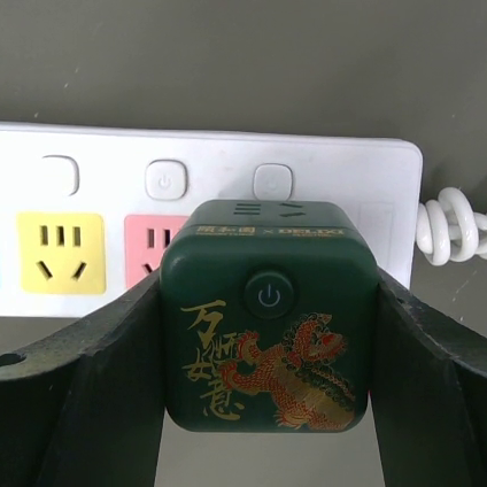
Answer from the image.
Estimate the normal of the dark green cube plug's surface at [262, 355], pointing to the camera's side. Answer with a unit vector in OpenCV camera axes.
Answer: (-0.04, 0.23, -0.97)
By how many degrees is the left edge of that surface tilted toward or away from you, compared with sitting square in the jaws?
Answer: 2° toward
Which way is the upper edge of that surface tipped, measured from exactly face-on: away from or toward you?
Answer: toward
